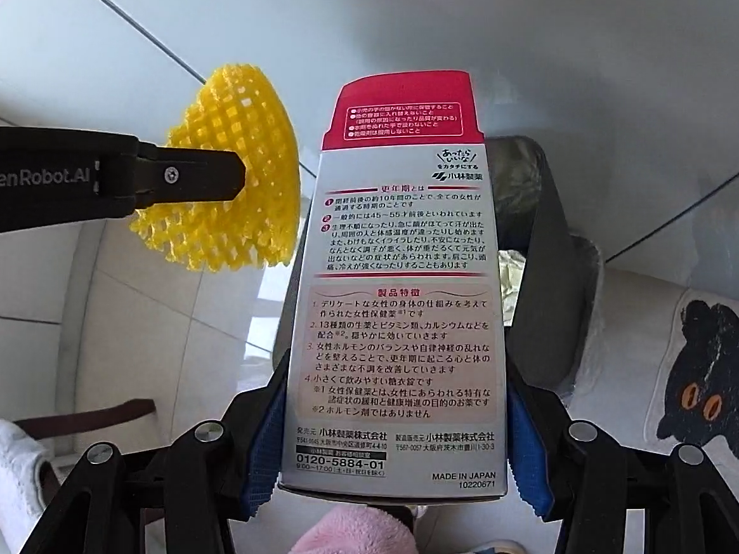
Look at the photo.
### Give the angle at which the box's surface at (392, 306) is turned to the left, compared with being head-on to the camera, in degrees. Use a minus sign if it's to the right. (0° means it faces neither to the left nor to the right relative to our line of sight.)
6

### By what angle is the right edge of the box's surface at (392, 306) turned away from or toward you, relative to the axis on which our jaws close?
6 degrees toward

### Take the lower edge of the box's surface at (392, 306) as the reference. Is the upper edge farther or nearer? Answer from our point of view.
Farther

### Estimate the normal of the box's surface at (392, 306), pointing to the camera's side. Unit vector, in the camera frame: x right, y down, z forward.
[-0.15, -0.36, -0.92]

